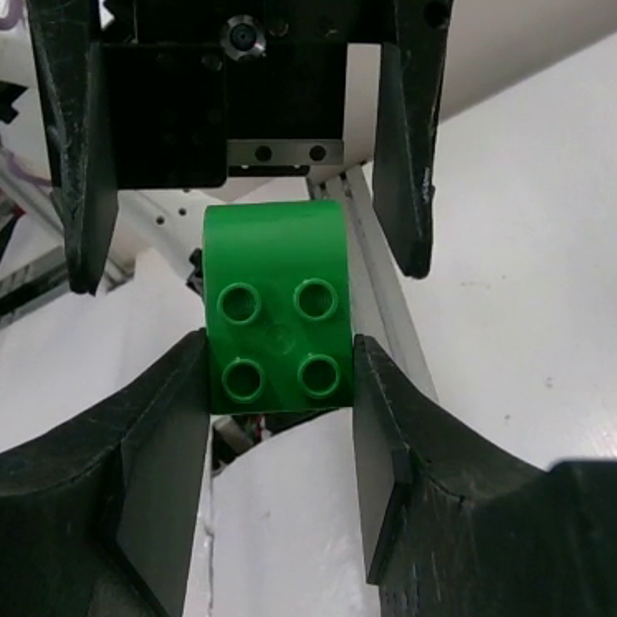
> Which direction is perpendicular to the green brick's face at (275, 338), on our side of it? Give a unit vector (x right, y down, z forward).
[0.03, 0.13, -0.99]
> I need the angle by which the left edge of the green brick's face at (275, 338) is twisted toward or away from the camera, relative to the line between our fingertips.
2 degrees toward the camera
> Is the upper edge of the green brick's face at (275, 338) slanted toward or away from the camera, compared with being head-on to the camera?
Toward the camera
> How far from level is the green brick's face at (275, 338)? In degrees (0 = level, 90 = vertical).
58 degrees
